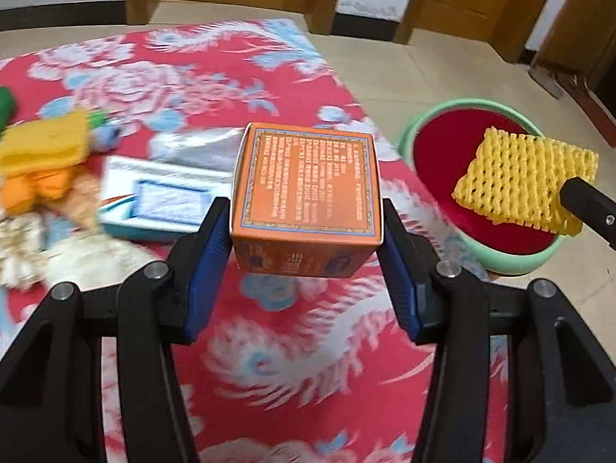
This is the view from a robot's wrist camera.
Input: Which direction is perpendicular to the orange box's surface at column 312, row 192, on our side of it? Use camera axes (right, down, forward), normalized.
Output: (0.13, -0.35, -0.93)
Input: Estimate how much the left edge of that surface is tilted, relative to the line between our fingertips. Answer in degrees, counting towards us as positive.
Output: 6
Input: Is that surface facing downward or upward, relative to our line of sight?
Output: Up.
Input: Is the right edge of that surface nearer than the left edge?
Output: No.
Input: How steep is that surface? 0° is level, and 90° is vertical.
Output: 8°.
